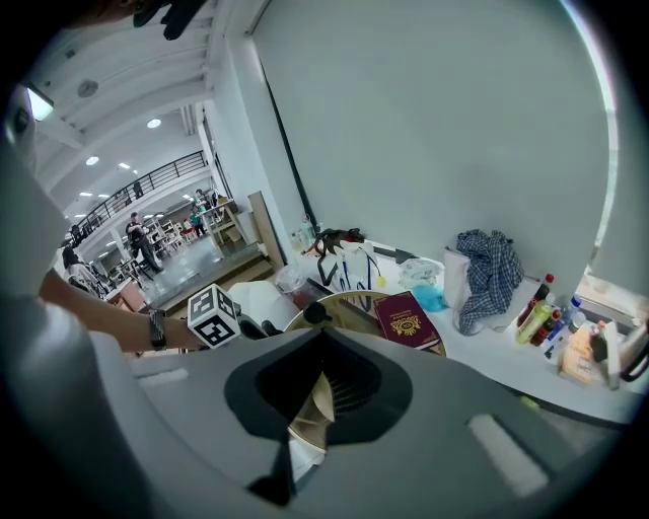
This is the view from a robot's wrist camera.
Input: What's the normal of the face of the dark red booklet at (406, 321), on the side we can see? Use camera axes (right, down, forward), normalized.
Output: [-0.27, -0.82, -0.51]
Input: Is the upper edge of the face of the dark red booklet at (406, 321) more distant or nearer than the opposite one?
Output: more distant
